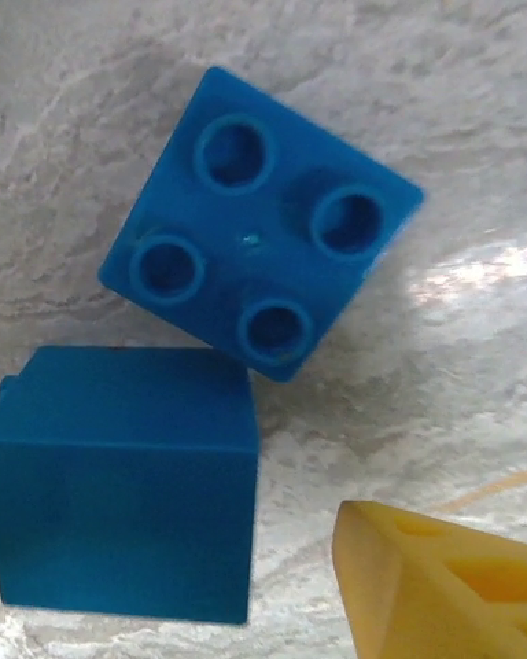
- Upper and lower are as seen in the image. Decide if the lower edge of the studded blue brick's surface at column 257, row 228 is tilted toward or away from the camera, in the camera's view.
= away
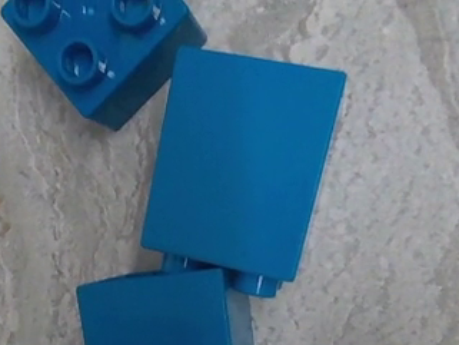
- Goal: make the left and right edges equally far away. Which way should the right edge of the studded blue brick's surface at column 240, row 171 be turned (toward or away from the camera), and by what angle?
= turn it 9° away from the camera
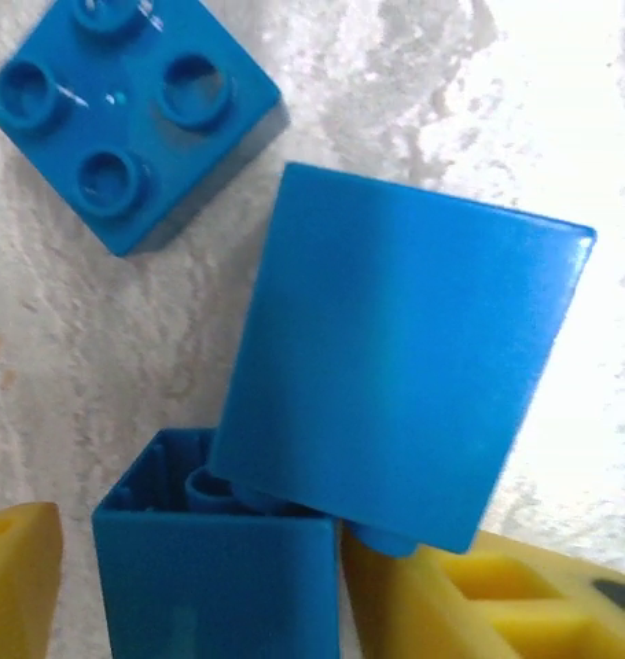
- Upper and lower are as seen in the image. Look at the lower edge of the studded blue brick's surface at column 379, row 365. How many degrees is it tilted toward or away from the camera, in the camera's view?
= 12° away
